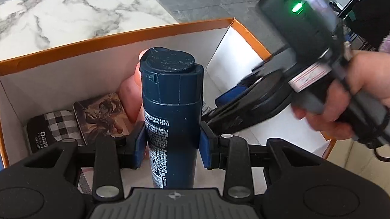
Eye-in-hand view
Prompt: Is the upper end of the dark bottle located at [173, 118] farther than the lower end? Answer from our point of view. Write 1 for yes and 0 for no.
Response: 0

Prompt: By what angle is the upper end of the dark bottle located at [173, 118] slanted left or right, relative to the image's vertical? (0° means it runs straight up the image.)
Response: 0 deg.

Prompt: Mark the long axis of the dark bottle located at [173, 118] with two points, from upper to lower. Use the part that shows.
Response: [173, 47] and [173, 189]

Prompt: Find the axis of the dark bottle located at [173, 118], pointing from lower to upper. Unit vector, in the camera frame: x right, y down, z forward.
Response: x=0.04, y=-0.89, z=-0.46

